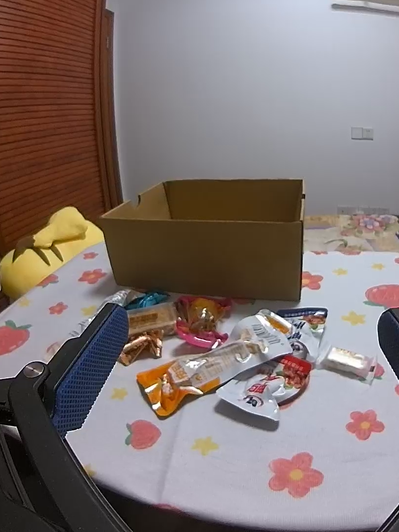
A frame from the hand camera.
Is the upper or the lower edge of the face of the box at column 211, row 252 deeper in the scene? lower
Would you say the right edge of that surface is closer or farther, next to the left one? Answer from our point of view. closer
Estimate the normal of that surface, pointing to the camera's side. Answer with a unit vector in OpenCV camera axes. x=-0.31, y=0.52, z=-0.79
